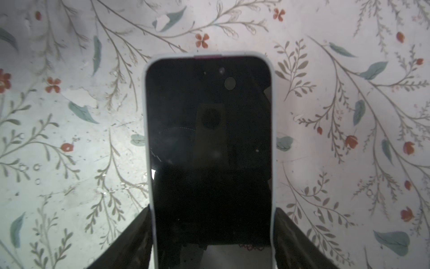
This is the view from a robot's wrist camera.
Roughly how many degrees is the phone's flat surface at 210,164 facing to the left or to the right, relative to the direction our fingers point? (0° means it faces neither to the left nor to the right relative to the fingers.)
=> 1 degree to the right
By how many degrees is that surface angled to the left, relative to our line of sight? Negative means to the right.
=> 0
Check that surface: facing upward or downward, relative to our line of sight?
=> Downward
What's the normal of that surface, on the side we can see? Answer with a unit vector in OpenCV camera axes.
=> [0.03, 0.08, -1.00]
